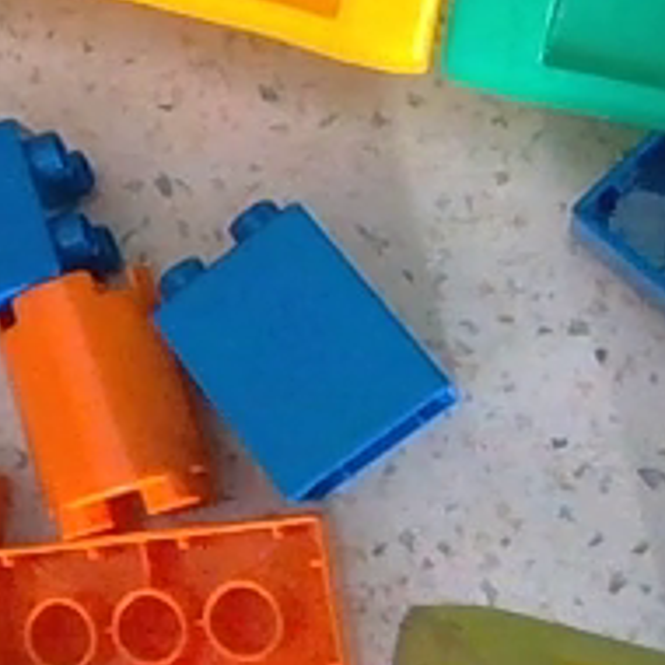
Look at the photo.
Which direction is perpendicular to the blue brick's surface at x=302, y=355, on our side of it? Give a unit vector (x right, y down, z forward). x=-0.13, y=-0.12, z=-0.98
